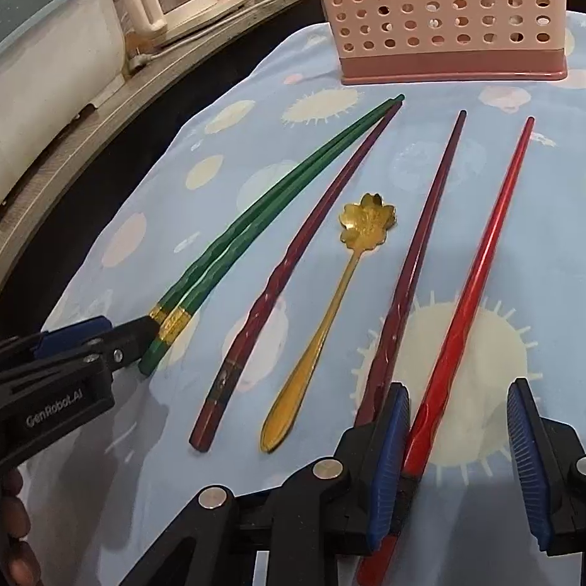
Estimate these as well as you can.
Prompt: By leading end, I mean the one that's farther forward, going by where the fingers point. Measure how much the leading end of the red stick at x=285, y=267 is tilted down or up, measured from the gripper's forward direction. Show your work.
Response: Ends: upper x=401, y=100; lower x=196, y=449
Axis, lower to upper (right, down, forward): (0.45, -0.81, 0.38)
Fingers: (0.40, -0.24, 0.89)
Result: Up by 43°

